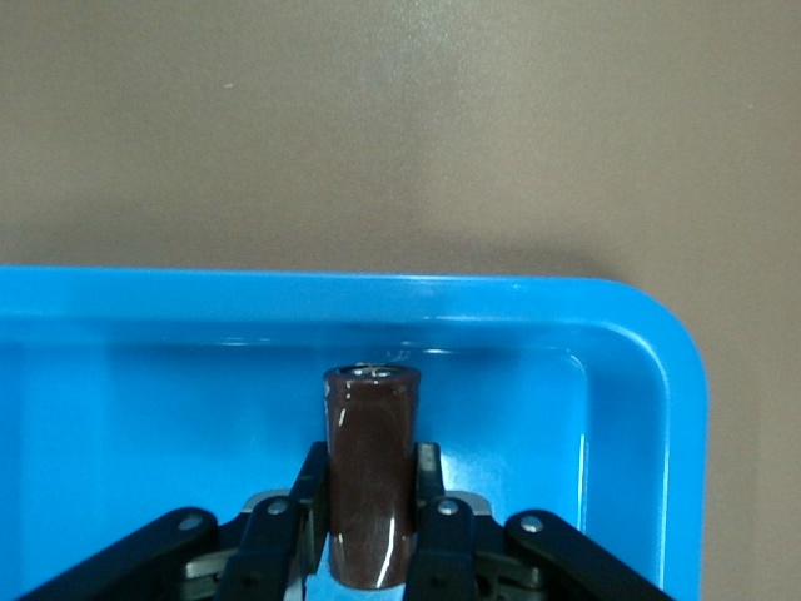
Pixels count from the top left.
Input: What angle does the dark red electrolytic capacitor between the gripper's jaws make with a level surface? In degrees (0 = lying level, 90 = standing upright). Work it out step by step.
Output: Ends: upper (370, 364); lower (374, 589)
Axis, lower to upper (right, down, forward): x=-0.01, y=-1.00, z=0.03
Up: x=0.05, y=0.01, z=-1.00
Result: 2 degrees.
